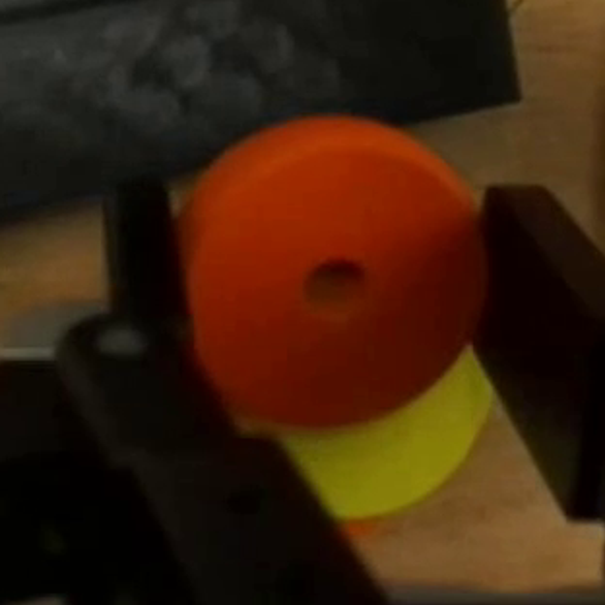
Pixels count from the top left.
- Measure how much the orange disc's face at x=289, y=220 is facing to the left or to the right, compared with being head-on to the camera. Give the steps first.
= Normal (right, down, forward): (0.24, 0.32, -0.92)
Result: to the right by 14°
